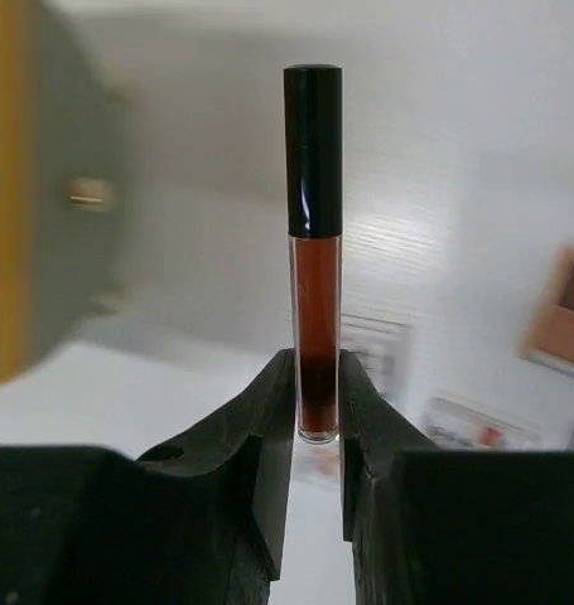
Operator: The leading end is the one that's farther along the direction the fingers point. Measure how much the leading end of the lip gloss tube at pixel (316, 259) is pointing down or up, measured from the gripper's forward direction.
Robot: 64 deg up
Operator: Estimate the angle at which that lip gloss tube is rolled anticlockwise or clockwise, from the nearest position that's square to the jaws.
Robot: 1 deg anticlockwise
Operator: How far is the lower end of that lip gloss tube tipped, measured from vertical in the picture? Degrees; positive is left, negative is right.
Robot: -1
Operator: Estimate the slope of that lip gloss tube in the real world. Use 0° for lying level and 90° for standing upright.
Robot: 15 deg
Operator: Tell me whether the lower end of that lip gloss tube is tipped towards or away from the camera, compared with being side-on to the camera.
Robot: away
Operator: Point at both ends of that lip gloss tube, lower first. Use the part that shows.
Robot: (321, 443) and (311, 64)
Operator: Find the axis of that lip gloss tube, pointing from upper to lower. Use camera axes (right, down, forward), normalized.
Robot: [0.05, 0.91, 0.40]
